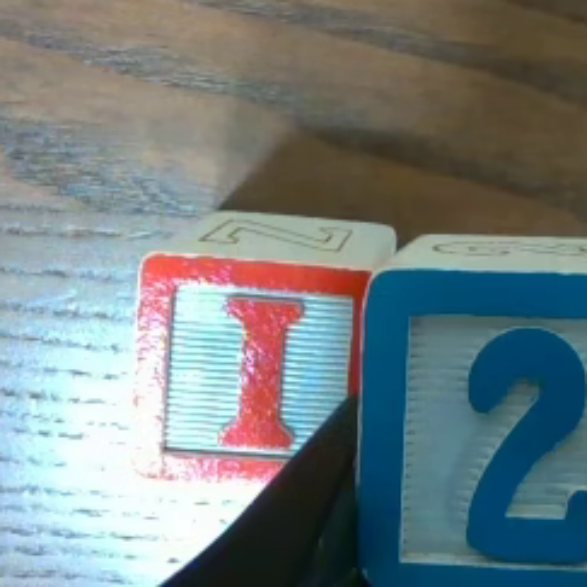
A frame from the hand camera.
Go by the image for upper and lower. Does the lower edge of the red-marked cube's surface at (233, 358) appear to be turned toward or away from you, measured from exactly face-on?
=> away
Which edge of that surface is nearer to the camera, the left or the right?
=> right
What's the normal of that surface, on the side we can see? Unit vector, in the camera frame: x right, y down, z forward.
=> (-0.23, 0.26, -0.94)
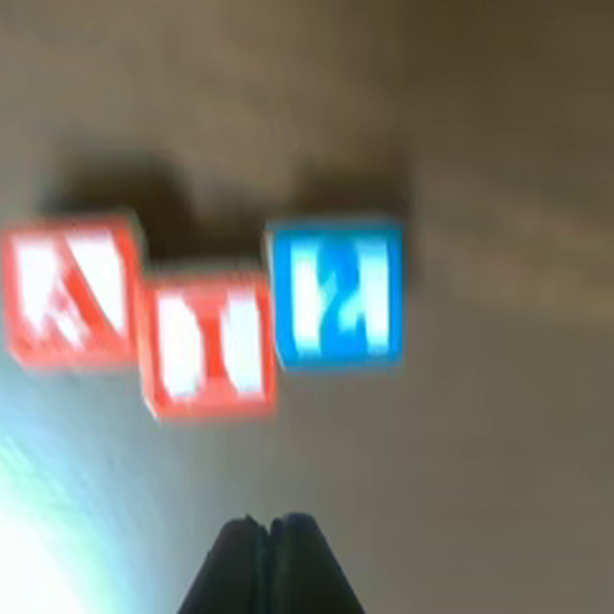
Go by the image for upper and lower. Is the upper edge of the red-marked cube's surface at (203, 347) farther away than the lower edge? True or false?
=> false
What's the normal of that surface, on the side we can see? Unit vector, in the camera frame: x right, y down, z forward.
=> (0.15, 0.27, -0.95)
